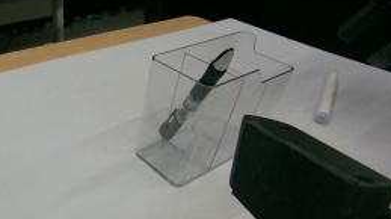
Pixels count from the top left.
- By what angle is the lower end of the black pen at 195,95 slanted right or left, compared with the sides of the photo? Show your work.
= Ends: lower 162,138; upper 233,49
Result: 38 degrees left
